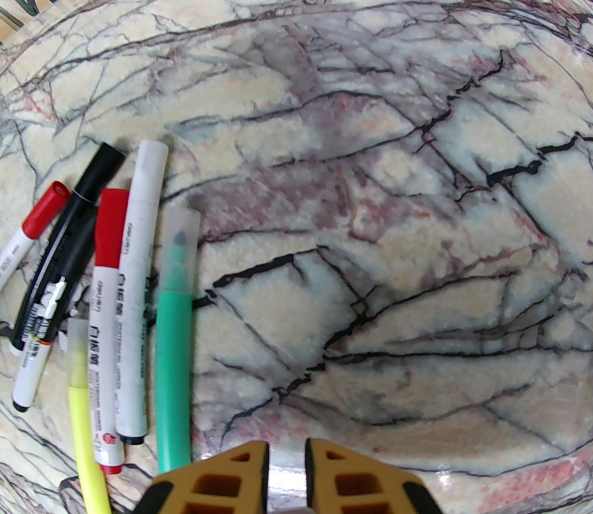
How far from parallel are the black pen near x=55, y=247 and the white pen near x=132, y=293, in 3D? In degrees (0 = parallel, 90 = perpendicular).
31 deg.
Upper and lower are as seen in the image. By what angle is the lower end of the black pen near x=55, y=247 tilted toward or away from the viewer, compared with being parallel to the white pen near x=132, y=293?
23 deg away.
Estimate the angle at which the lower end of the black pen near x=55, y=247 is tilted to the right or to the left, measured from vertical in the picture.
26 deg left.
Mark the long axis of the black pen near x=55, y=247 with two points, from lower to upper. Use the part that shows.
x=14, y=352 and x=114, y=148
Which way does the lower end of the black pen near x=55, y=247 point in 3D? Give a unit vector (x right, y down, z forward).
[-0.55, 0.83, -0.08]
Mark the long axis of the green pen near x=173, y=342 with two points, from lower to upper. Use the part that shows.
x=177, y=473 and x=183, y=207
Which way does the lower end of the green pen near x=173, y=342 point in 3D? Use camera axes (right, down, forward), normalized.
[-0.03, 0.99, -0.17]
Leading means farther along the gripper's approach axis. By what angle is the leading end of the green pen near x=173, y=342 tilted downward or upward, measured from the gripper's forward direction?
54 deg up.
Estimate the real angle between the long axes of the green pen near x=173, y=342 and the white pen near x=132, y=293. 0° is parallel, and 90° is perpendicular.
1 deg.
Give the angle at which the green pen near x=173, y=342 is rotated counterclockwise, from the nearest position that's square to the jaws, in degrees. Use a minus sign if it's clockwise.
-3
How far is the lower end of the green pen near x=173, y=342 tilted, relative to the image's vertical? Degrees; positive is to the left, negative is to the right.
1
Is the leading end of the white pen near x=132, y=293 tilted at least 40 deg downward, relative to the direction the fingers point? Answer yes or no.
No.
